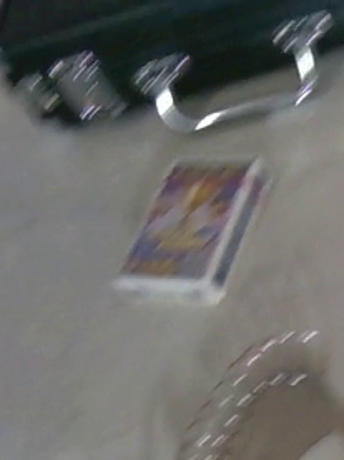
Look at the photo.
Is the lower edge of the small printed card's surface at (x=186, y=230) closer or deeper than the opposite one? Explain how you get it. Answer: Normal (right, down, forward): (-0.50, -0.61, -0.62)
Result: Closer
